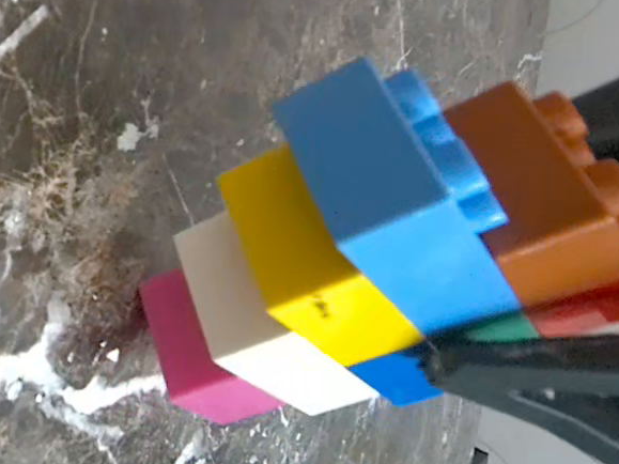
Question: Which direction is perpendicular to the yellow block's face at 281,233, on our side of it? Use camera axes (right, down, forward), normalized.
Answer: (-0.15, -0.20, -0.97)

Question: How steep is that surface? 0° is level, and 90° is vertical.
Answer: 83 degrees.

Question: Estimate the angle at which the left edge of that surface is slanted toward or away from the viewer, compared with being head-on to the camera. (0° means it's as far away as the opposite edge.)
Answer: 11 degrees away.

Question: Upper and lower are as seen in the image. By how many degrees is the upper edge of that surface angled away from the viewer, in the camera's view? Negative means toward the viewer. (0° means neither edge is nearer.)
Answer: 12

